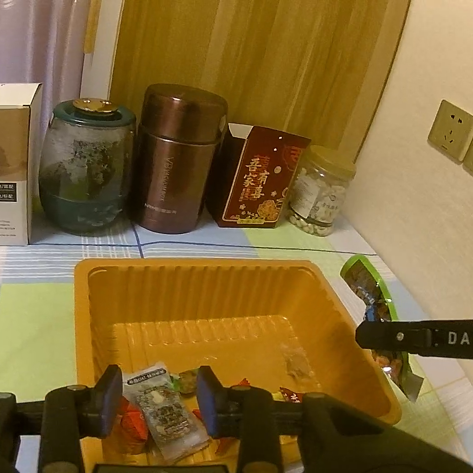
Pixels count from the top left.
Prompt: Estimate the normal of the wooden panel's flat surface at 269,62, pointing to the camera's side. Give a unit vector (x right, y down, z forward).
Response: x=0.40, y=0.59, z=-0.70

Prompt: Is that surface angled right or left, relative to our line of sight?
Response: right

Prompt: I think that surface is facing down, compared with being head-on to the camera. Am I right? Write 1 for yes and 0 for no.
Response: 1

